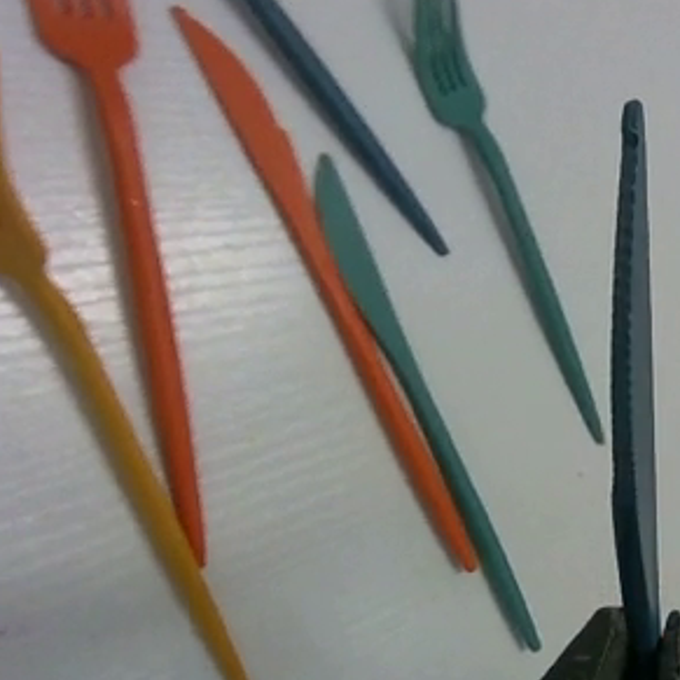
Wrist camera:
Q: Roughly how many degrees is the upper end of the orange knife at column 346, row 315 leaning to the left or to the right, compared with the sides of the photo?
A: 26° left
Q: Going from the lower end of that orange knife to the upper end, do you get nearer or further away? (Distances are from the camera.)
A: Nearer
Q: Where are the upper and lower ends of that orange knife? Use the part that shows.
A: column 194, row 1 and column 471, row 571
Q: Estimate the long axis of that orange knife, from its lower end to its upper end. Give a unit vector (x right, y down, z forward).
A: (-0.41, -0.90, -0.17)
